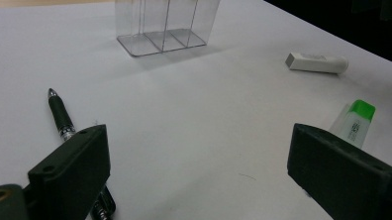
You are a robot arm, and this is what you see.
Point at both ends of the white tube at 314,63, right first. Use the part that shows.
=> 347,67 and 285,60
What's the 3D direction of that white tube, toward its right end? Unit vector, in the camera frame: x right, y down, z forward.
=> (0.98, 0.07, 0.16)
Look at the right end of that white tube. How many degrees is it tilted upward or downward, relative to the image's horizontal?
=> Downward by 6 degrees
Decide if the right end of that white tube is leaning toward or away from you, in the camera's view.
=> Away from me
